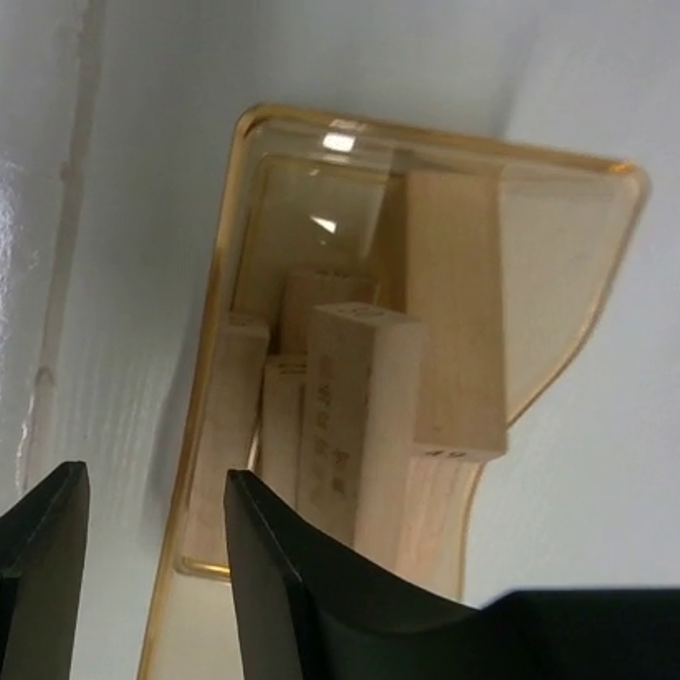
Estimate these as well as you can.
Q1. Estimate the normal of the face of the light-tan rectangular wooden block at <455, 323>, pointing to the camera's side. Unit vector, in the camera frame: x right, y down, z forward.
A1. (0.34, -0.29, -0.89)

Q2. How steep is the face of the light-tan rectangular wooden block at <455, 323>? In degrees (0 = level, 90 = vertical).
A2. 34 deg

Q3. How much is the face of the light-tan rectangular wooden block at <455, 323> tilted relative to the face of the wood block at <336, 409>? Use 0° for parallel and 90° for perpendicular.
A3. 76 deg

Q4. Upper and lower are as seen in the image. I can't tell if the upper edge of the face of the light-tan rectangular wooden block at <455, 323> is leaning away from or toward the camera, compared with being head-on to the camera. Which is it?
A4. away

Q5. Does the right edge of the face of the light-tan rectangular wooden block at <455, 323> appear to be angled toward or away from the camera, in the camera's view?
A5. away

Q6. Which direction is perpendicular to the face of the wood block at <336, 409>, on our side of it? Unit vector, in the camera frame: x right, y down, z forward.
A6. (-0.81, 0.02, -0.59)

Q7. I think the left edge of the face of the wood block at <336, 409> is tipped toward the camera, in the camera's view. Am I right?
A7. no

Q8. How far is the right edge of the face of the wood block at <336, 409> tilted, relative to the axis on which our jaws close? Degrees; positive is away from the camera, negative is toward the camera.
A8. -69

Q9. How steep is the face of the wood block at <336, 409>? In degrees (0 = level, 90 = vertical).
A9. 64 deg

